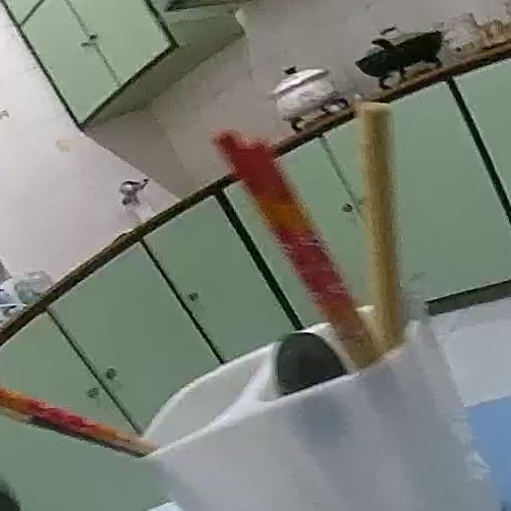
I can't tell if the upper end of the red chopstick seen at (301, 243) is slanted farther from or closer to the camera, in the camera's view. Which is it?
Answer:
Closer
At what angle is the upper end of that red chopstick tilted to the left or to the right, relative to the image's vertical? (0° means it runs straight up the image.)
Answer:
31 deg left
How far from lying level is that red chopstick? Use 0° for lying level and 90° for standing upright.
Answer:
65 deg
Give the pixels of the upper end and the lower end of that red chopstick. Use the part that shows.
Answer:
(231, 126) and (371, 363)
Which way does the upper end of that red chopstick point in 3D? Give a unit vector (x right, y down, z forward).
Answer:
x=-0.47, y=-0.72, z=-0.51
